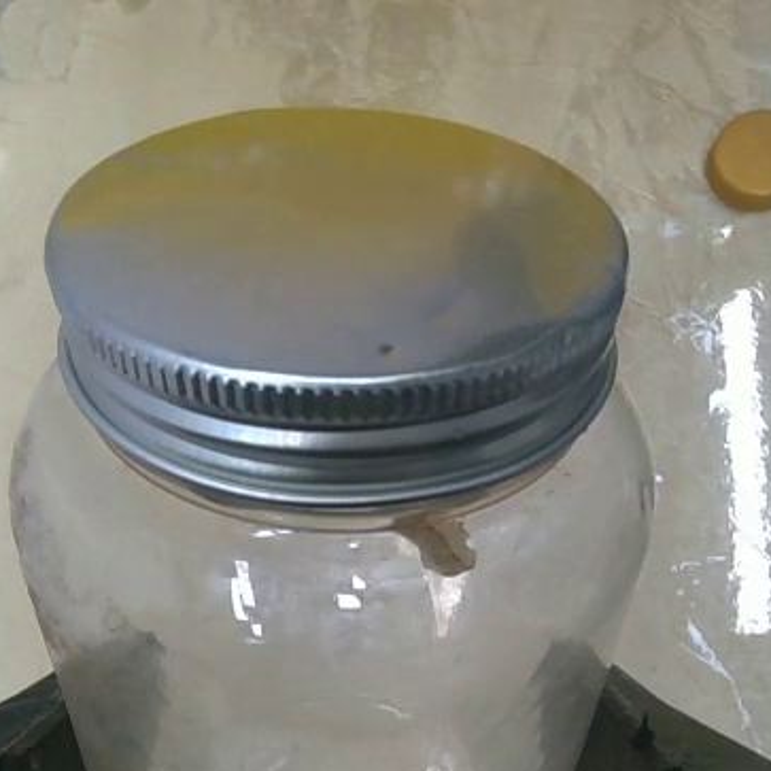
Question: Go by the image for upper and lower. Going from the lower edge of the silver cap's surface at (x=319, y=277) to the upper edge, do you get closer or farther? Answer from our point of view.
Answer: farther

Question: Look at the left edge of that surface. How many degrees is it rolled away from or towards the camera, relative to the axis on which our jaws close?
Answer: 2° towards

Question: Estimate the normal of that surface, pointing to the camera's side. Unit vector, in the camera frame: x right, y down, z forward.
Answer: x=0.04, y=-0.81, z=-0.59

